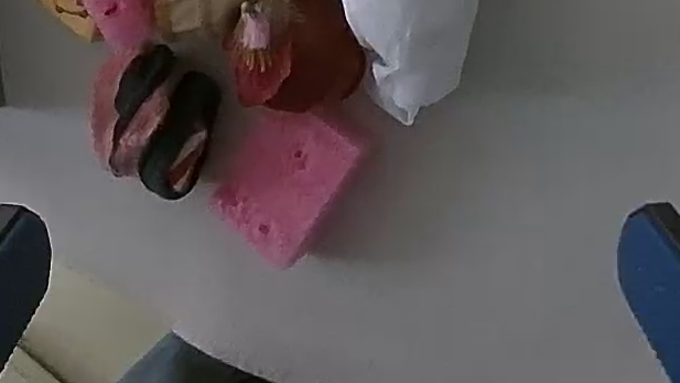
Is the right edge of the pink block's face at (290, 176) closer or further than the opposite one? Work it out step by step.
Normal (right, down, forward): (-0.44, 0.23, -0.87)
Result: closer
